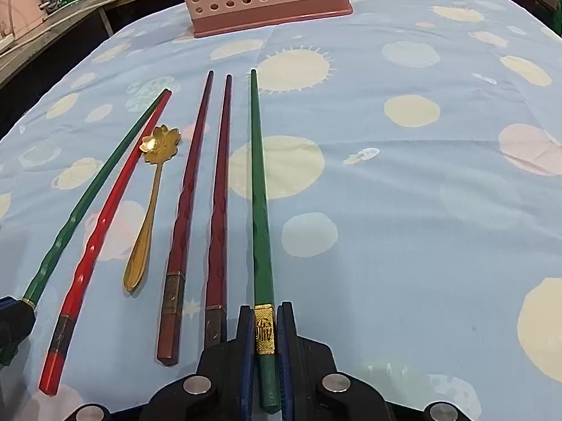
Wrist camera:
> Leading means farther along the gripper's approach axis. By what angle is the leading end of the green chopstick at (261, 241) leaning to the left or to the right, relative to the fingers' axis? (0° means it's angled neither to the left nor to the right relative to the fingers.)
To the left by 3°.
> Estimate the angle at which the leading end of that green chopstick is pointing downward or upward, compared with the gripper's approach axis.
Upward by 34°.
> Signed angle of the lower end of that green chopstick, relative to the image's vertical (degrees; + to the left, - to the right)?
-3
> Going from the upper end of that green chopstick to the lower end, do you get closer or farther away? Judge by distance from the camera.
Closer.
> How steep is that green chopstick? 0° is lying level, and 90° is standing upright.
2°.
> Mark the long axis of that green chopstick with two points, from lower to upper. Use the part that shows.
(269, 413) and (253, 69)
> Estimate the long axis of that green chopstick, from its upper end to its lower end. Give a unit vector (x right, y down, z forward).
[0.07, 0.72, -0.69]
